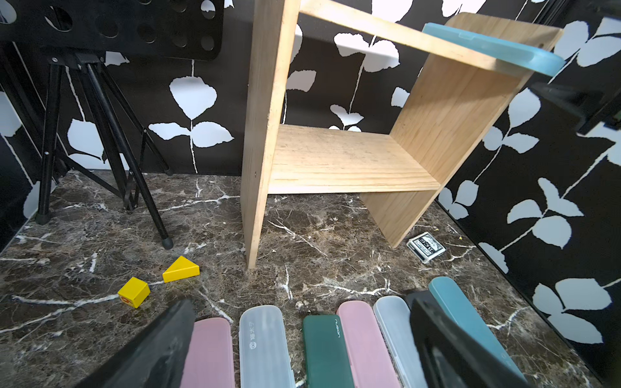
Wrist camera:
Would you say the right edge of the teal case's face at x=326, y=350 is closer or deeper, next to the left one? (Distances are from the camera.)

deeper

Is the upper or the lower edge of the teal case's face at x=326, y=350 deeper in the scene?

the upper edge

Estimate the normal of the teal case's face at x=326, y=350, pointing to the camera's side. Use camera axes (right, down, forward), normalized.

(0.25, -0.73, -0.64)

